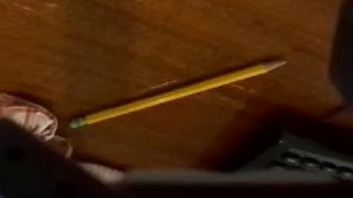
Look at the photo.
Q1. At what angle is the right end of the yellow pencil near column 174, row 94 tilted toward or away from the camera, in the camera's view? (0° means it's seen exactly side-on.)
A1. toward the camera by 5 degrees

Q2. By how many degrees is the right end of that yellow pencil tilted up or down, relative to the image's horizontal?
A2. up by 16 degrees

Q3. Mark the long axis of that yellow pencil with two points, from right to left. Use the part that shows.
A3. column 285, row 61 and column 69, row 125

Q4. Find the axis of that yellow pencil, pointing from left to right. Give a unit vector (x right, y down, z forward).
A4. x=0.95, y=-0.30, z=-0.09

